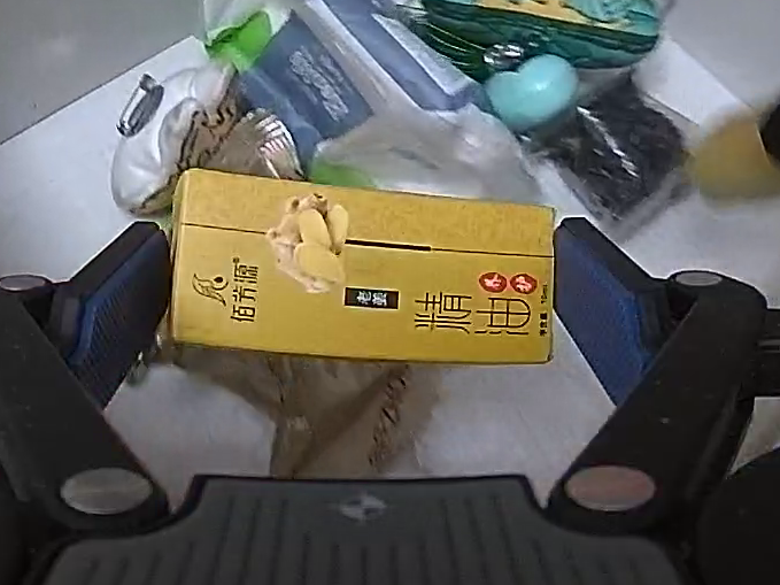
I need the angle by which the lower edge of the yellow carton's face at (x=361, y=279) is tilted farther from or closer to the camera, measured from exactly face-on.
7 deg closer
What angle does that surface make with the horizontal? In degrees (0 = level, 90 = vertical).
14 deg
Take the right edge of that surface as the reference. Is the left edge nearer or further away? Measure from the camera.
nearer
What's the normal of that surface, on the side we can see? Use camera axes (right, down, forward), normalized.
x=0.21, y=-0.10, z=-0.97
